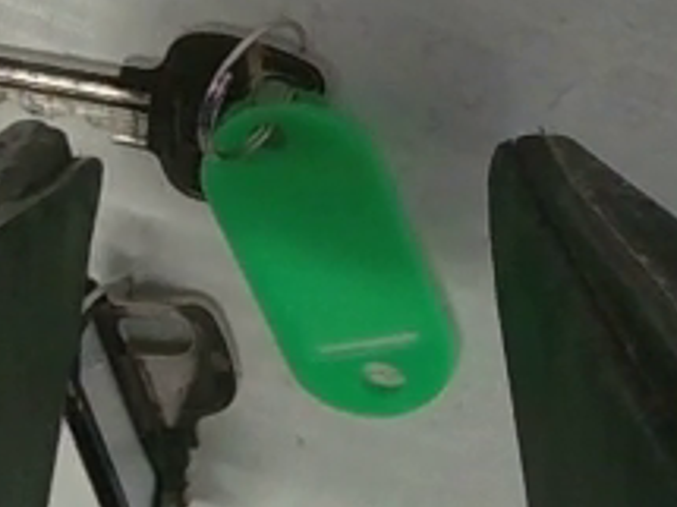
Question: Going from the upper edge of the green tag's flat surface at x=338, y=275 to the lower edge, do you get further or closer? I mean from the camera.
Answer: Further.

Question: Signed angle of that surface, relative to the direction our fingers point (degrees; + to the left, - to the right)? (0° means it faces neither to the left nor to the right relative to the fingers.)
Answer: 6

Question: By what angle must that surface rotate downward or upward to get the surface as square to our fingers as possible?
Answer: Turn it down by 21 degrees.

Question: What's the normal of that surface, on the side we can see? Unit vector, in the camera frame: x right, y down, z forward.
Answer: x=-0.09, y=0.64, z=-0.76

